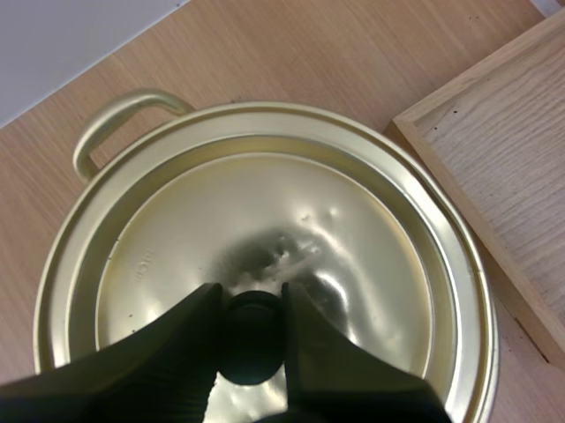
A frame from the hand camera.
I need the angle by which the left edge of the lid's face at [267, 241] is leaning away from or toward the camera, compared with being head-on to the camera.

5° away

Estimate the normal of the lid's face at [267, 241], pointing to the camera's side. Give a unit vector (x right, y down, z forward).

[-0.05, 0.01, -1.00]

